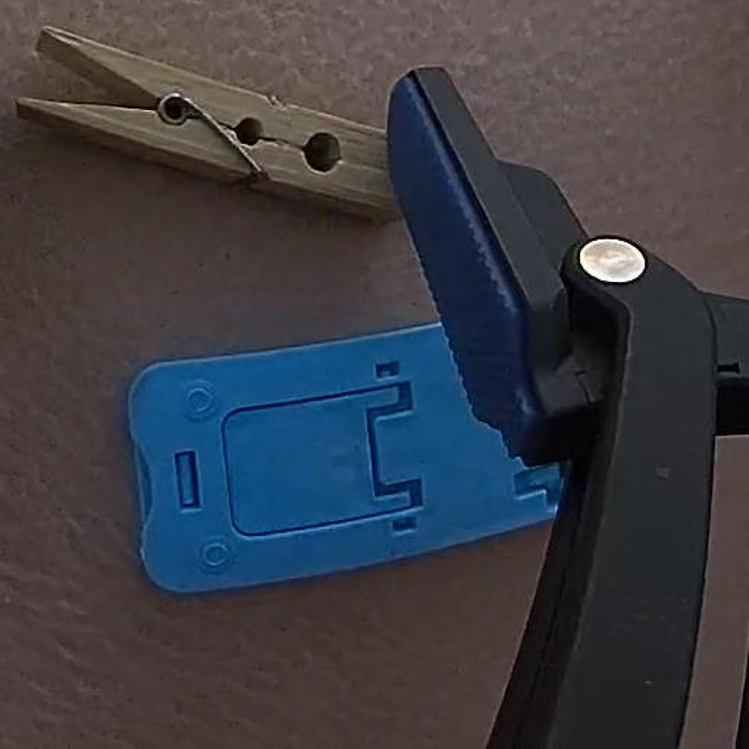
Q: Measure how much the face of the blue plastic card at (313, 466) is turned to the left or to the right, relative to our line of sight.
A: 13 degrees right
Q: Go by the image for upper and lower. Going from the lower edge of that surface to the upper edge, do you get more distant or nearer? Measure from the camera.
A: nearer
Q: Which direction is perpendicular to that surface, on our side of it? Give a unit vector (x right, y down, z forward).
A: (0.28, 0.11, -0.95)
